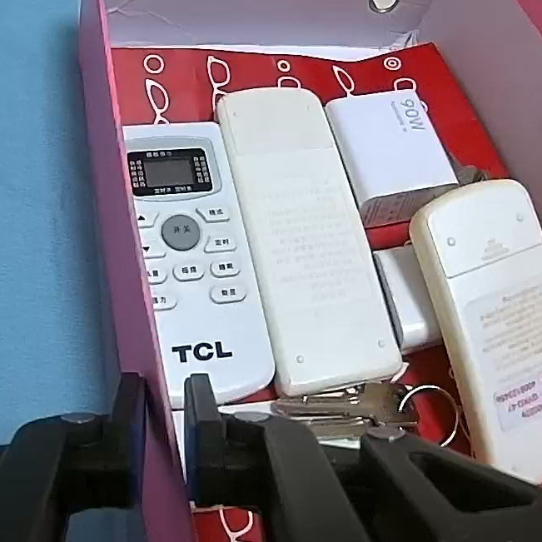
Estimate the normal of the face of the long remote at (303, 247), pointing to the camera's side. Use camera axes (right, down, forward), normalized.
[0.23, -0.42, -0.88]
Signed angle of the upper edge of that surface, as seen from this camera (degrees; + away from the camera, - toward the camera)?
28
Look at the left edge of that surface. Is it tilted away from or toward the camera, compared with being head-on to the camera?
Toward
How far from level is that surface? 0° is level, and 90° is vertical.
4 degrees
